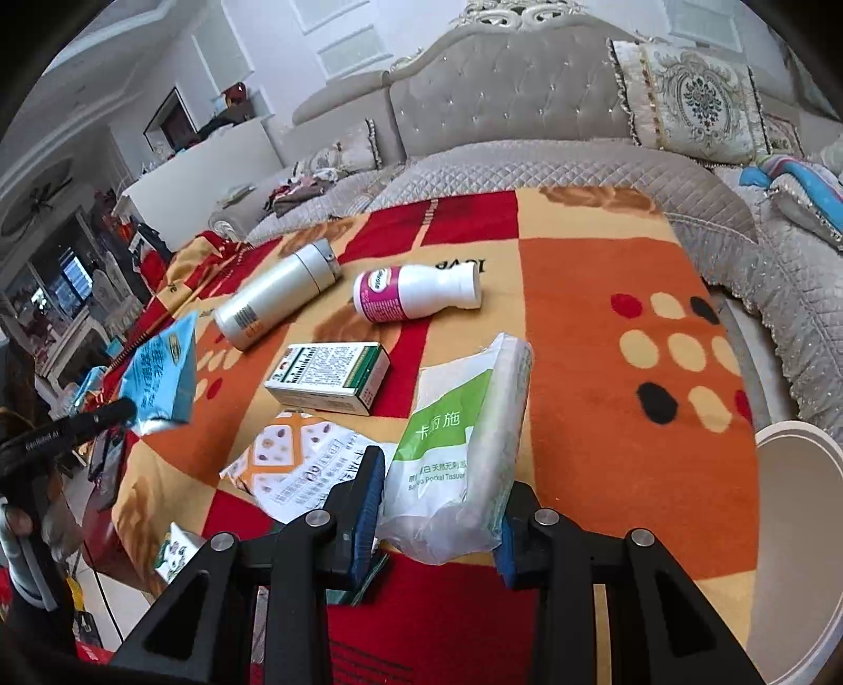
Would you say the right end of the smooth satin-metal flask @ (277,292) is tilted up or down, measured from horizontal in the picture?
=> Up.
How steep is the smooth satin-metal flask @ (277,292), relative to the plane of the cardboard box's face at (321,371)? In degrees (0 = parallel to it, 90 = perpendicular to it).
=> 0°.
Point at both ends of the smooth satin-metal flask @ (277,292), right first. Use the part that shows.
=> (334,252) and (224,336)
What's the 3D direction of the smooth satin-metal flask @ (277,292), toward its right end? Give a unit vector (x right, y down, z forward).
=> x=0.76, y=-0.59, z=0.26
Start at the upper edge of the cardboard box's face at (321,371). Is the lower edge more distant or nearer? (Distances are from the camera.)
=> Nearer.
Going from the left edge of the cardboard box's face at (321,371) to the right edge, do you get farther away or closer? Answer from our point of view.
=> Closer.
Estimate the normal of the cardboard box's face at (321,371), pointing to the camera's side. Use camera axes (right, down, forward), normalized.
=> x=-0.31, y=-0.69, z=-0.66
